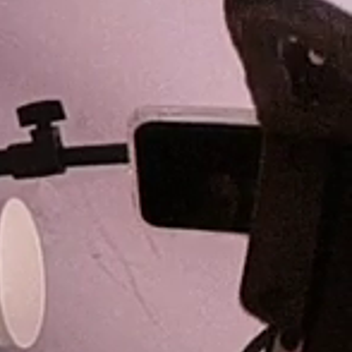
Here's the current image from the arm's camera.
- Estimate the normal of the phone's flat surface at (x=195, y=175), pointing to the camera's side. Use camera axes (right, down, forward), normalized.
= (0.04, 0.59, -0.80)
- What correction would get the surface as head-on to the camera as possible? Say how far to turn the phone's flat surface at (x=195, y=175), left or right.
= Turn it 4 degrees left.
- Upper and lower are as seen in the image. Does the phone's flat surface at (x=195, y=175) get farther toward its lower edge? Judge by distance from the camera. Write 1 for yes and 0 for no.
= 1
